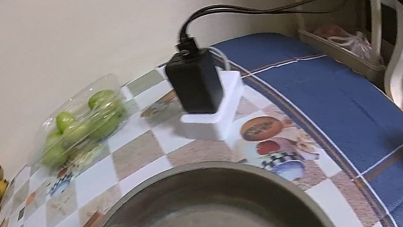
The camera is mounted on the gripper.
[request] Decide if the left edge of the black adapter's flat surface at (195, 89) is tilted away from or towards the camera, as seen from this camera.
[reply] Away.
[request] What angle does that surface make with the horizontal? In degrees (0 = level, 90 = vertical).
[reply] 89 deg.
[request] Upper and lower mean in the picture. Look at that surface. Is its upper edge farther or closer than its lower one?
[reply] Closer.
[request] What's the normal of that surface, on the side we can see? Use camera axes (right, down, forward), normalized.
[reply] (-0.24, 0.67, -0.70)
